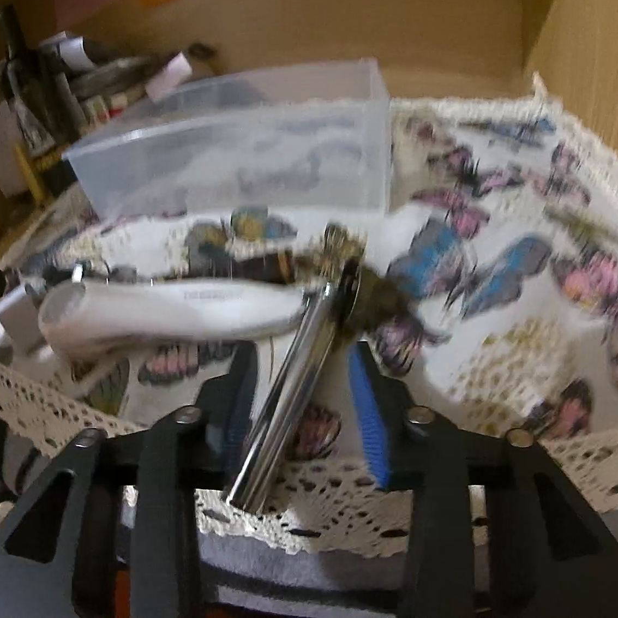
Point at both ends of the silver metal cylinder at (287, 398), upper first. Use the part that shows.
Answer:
(334, 284) and (238, 508)
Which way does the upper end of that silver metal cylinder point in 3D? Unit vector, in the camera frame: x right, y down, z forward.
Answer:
x=0.32, y=-0.72, z=0.62
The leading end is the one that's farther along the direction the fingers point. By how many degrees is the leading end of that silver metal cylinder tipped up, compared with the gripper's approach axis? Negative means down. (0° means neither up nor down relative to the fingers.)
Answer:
28
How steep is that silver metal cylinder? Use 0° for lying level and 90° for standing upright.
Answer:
4°
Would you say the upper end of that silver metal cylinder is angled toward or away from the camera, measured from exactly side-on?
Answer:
away from the camera
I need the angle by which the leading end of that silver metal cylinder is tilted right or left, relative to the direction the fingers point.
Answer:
22° right
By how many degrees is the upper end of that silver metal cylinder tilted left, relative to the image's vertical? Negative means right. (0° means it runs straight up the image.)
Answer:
-23
